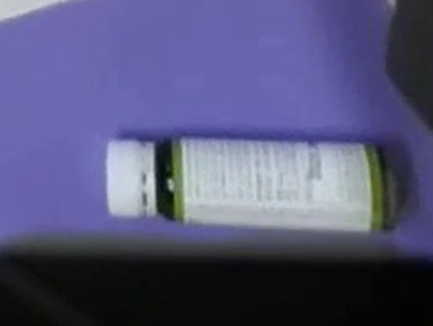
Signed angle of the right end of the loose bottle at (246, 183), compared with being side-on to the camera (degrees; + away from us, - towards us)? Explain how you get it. Ends: right (395, 191); left (106, 176)
Axis, left to right (right, down, forward): (1.00, 0.01, 0.00)
Result: 1
